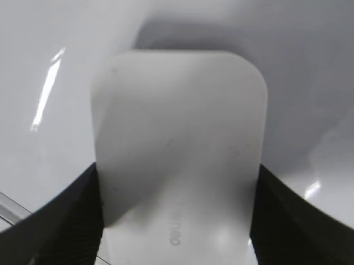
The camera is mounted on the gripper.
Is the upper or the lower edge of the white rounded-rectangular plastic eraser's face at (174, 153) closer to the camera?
the upper edge
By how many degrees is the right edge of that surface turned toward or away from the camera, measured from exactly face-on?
toward the camera by 2°
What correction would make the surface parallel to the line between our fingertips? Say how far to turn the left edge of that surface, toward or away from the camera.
turn it toward the camera by 3°
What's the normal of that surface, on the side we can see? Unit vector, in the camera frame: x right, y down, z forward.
x=-0.02, y=0.29, z=-0.96
